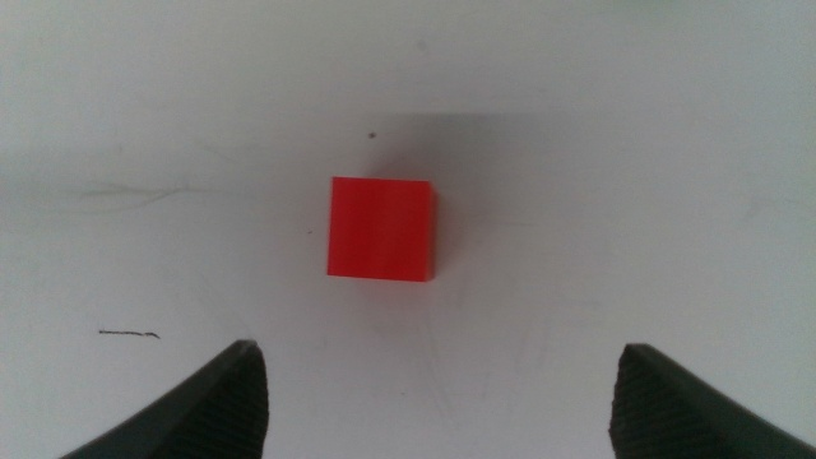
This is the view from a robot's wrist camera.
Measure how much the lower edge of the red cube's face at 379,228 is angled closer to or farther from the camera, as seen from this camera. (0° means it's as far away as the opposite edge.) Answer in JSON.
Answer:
{"direction": "closer", "degrees": 2}
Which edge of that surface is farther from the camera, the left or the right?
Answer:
Left.
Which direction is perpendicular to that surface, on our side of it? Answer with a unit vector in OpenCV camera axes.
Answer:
x=-0.11, y=-0.04, z=-0.99
